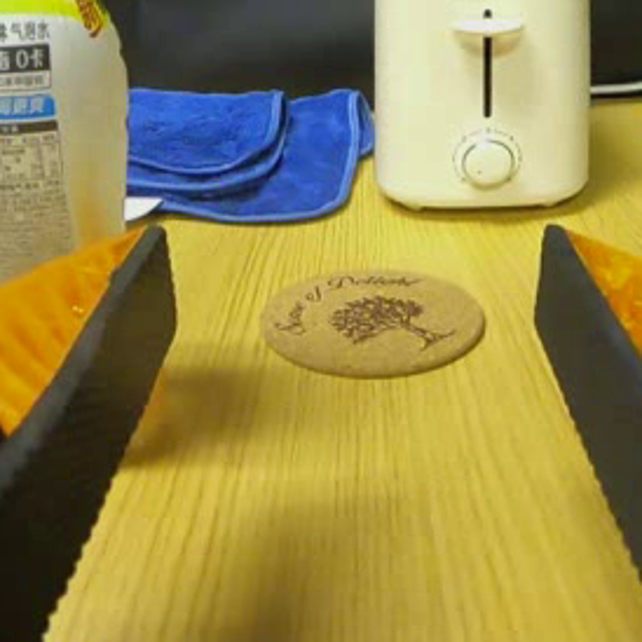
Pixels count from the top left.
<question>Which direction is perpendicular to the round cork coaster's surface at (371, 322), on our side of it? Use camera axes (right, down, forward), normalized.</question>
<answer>(-0.04, -0.81, -0.59)</answer>
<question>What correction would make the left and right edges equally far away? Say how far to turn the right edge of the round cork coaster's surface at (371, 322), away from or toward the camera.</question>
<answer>Turn it 2° away from the camera.</answer>
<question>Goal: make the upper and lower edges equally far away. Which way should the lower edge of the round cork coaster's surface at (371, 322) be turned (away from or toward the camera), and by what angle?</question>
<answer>Turn it 54° away from the camera.</answer>
